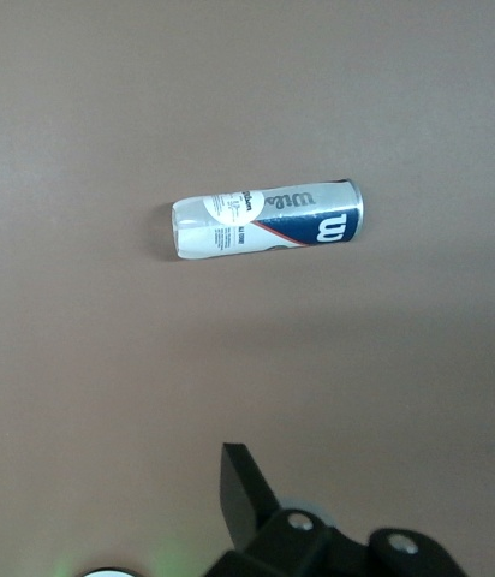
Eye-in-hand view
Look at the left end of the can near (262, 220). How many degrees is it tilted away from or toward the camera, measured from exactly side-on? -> 16 degrees toward
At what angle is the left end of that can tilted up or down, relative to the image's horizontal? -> 7 degrees down
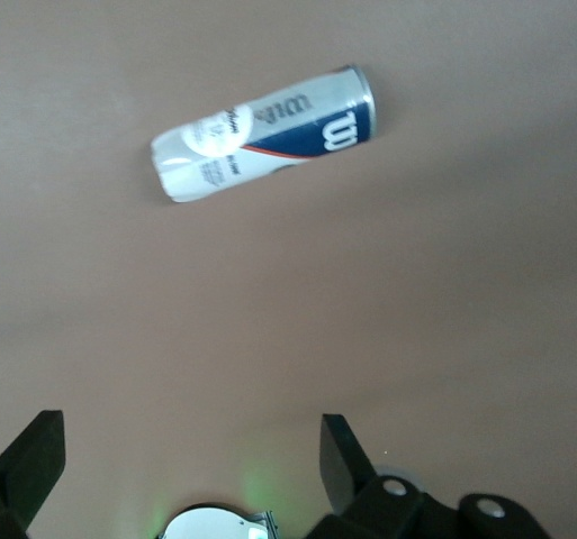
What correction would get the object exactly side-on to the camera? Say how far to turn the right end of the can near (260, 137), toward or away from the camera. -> turn it 4 degrees toward the camera
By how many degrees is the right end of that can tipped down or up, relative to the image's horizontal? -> 21 degrees up
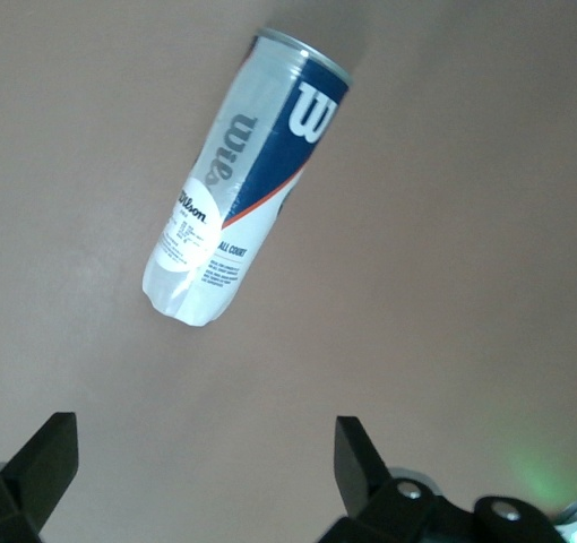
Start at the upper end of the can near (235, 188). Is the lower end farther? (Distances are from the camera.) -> yes
